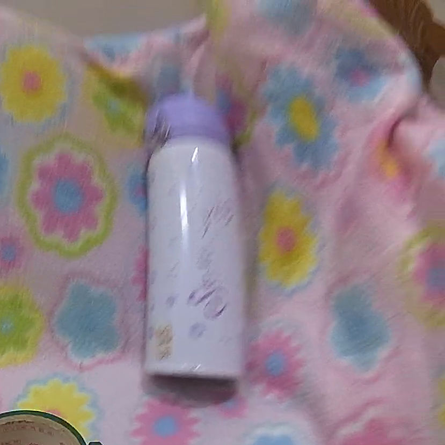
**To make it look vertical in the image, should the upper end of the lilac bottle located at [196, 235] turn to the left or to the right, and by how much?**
Turn it to the right by 1 deg

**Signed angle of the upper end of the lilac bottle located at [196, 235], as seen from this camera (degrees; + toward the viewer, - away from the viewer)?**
-26

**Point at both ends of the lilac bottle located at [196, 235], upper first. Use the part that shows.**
[187, 94] and [190, 377]

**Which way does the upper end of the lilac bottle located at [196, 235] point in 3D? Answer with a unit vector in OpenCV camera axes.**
[-0.01, -0.91, 0.42]

